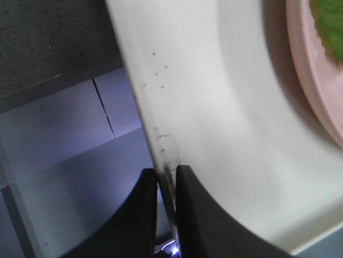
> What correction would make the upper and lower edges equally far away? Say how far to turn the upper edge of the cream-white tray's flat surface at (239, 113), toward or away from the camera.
Turn it 2° away from the camera
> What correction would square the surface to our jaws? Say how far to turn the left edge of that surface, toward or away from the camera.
Turn it 14° away from the camera
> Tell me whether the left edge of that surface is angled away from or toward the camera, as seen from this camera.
Toward
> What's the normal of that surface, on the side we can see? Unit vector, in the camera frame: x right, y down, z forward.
(0.29, 0.08, -0.95)
